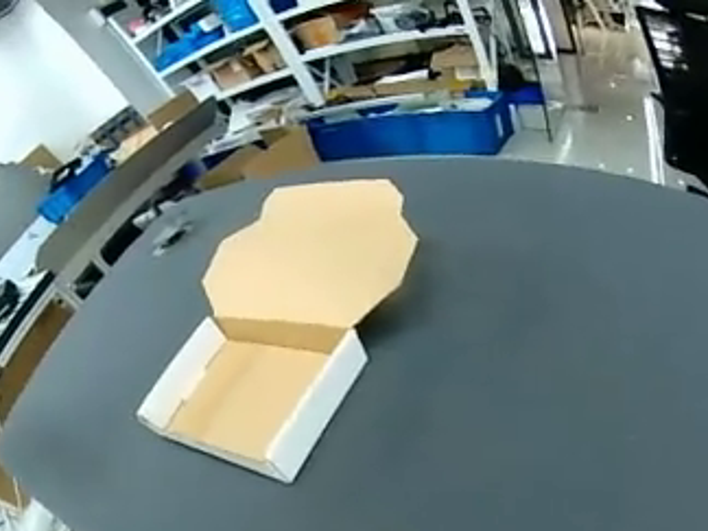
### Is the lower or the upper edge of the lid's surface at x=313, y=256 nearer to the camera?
the lower edge

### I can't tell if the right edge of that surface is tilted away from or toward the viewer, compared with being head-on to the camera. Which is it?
toward the viewer

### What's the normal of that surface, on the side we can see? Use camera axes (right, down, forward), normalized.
[-0.46, -0.56, -0.69]

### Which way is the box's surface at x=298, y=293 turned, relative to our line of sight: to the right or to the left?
to the left

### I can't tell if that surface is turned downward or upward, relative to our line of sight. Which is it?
upward

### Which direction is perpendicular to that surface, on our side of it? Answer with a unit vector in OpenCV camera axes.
[-0.47, -0.54, -0.70]

